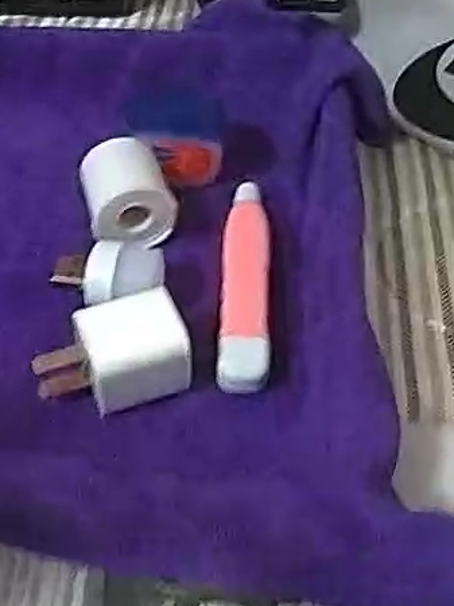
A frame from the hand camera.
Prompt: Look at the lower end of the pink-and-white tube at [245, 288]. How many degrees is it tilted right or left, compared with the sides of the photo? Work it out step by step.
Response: Ends: lower [240, 394]; upper [249, 182]
Result: left by 2°

